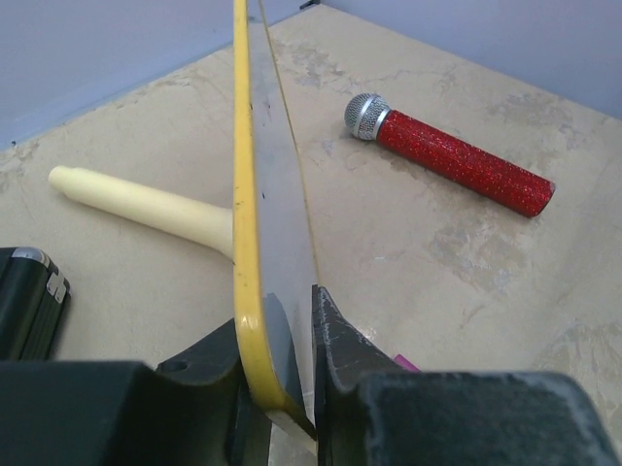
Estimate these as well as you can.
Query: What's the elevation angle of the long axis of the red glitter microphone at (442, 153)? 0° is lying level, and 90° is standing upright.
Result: 2°
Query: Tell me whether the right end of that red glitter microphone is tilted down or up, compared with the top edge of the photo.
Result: down
